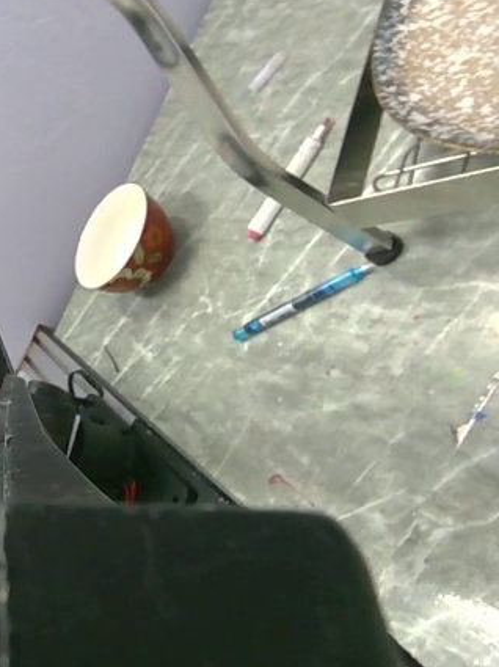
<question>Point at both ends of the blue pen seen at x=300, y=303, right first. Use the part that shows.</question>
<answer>x=373, y=266 and x=234, y=337</answer>
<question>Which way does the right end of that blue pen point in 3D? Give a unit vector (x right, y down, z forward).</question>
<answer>x=0.74, y=-0.40, z=-0.55</answer>
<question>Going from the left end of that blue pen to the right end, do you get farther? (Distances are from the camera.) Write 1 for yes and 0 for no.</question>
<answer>0</answer>
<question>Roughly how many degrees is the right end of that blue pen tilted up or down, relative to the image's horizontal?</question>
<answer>27° up</answer>
